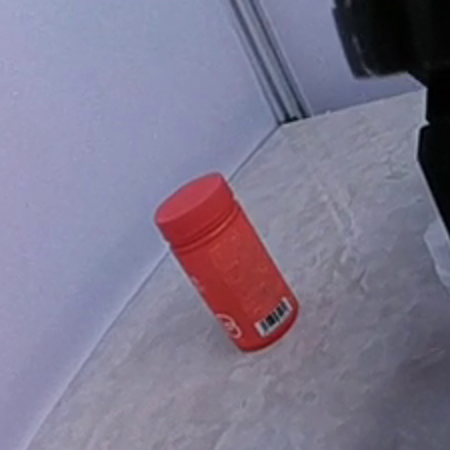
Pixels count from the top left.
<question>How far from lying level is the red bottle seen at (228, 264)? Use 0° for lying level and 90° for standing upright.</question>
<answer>88 degrees</answer>
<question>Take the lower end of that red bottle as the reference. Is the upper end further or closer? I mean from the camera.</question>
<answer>closer</answer>
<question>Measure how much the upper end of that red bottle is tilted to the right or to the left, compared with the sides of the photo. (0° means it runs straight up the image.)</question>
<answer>left by 33 degrees</answer>
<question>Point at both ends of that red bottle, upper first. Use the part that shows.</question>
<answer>(181, 188) and (279, 338)</answer>
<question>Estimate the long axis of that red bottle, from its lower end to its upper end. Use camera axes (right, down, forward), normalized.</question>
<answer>x=-0.52, y=-0.79, z=-0.32</answer>
